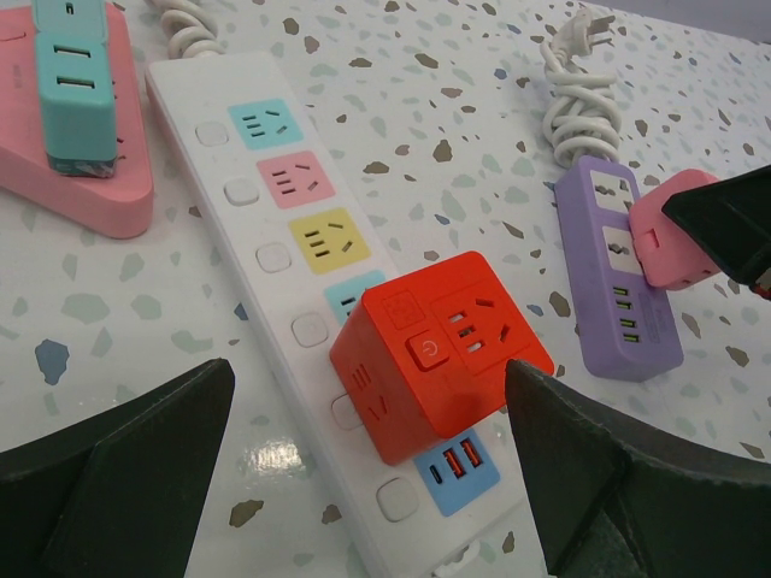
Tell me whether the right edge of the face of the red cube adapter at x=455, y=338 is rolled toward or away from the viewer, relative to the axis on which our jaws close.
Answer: Away from the viewer.
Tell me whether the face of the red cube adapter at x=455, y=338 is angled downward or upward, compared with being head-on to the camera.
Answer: Upward.
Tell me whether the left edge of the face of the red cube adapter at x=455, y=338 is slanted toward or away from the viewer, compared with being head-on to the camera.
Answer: Toward the viewer.
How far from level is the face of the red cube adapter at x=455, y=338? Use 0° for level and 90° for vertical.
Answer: 1 degree.
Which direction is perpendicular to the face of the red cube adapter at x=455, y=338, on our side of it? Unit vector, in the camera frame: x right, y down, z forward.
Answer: [0.28, -0.46, -0.84]
